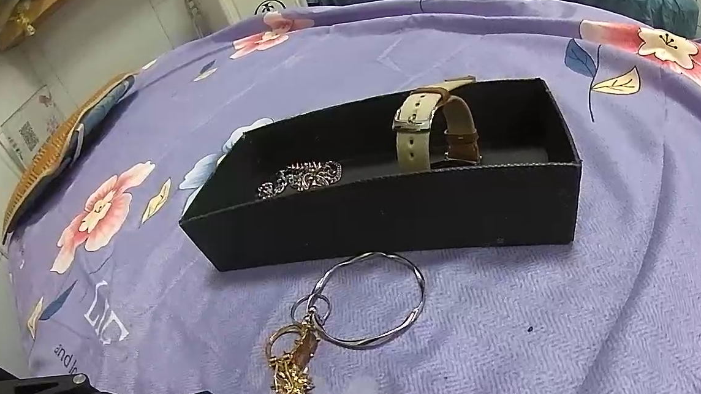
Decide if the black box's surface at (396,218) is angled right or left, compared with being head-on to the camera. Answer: left
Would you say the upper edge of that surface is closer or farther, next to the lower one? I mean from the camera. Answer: closer
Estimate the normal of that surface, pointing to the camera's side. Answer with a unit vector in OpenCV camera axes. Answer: x=-0.22, y=0.61, z=-0.76
